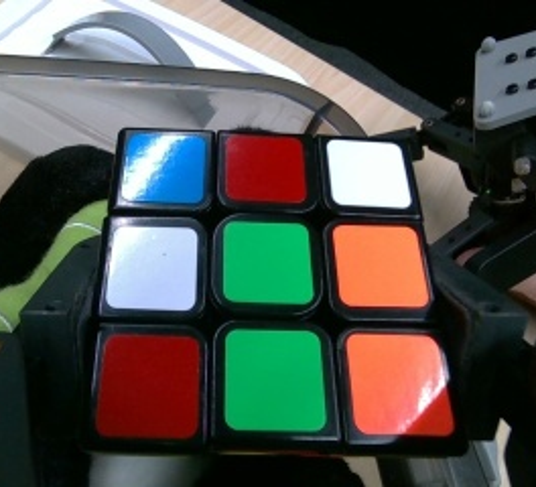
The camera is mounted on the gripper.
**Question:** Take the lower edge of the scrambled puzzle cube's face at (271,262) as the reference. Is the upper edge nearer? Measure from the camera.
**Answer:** No

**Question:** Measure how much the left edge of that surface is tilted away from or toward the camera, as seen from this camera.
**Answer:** Toward the camera by 8°

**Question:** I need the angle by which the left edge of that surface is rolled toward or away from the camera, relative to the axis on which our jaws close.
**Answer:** 0°

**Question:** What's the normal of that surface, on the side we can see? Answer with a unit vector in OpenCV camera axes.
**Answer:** x=0.12, y=-0.43, z=-0.90

